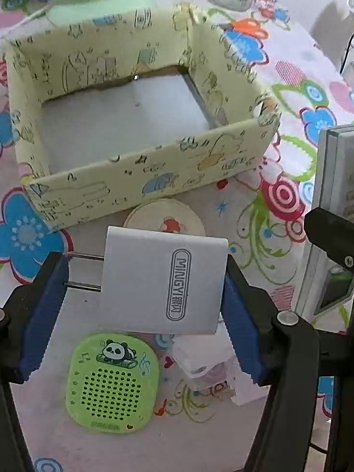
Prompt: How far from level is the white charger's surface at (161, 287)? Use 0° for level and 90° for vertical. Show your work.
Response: Normal (right, down, forward): (0.15, 0.04, -0.99)
Up: (0.18, -0.25, -0.95)
Result: 17°

